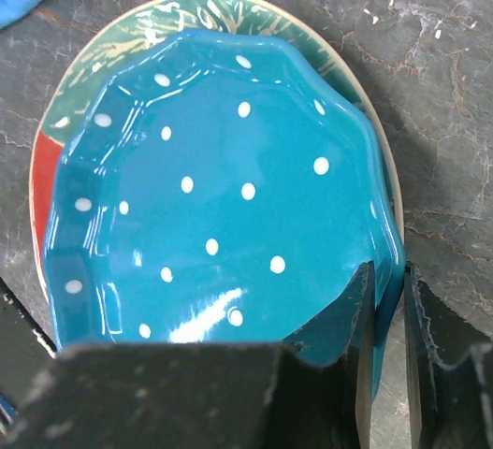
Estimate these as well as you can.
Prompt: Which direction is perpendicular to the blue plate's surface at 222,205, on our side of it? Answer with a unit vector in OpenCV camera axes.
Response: x=-0.66, y=0.02, z=-0.75

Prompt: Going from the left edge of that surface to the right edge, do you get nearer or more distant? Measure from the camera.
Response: nearer

